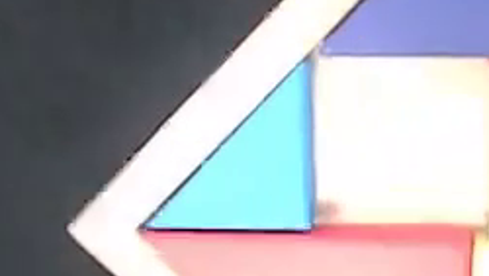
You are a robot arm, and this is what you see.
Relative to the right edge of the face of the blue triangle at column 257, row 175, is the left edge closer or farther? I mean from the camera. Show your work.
Normal (right, down, forward): (-0.21, 0.14, -0.97)
Result: farther
